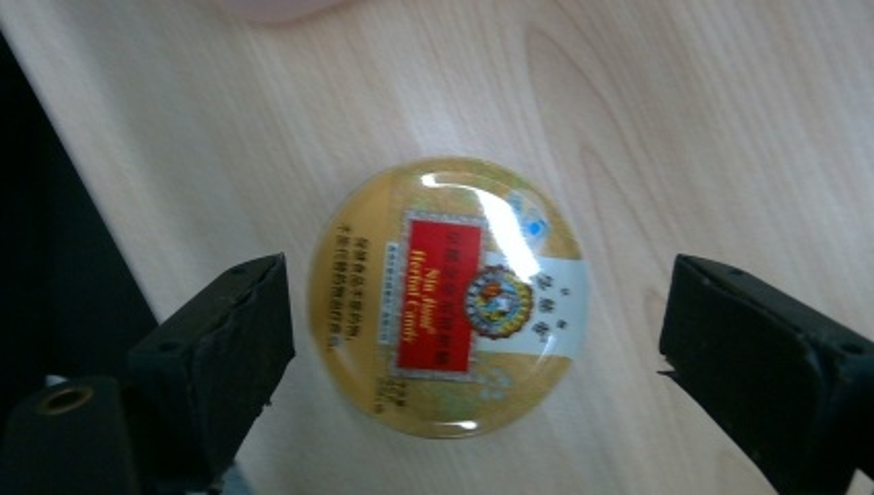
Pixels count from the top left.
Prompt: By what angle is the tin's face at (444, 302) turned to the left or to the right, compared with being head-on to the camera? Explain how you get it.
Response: Normal (right, down, forward): (0.11, 0.00, -0.99)
Result: right by 7°

